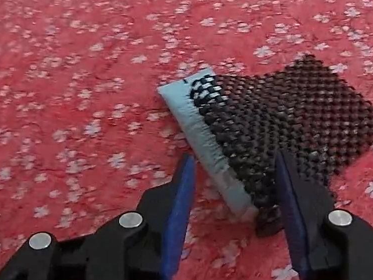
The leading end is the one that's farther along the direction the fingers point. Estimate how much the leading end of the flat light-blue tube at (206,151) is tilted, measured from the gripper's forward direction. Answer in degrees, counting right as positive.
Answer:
-31
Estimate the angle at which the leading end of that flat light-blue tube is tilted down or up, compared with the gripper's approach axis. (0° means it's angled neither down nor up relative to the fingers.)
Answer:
up by 25 deg
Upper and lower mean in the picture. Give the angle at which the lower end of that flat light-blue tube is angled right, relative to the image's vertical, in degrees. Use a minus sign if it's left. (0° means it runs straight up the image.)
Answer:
31
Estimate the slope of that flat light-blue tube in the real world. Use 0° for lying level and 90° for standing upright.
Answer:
4 deg
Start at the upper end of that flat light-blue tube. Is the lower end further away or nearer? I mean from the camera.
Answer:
nearer
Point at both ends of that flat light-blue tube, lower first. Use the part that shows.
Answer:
(248,217) and (167,82)
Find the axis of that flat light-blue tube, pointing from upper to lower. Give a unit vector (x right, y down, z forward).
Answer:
(0.37, 0.68, -0.63)
